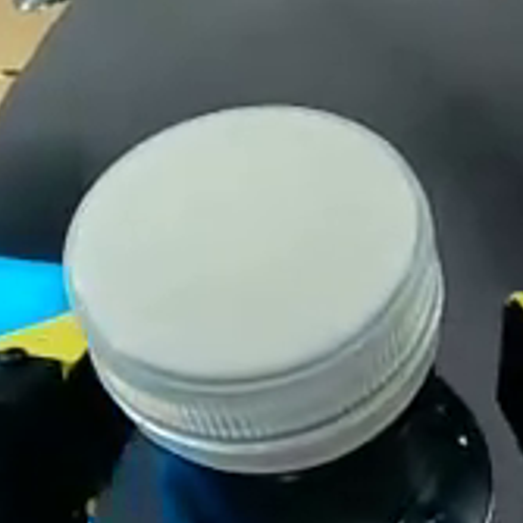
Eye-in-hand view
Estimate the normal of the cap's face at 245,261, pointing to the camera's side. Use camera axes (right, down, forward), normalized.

x=-0.17, y=-0.49, z=-0.86

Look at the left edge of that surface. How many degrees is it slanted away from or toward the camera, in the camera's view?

13 degrees away

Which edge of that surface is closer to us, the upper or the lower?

lower

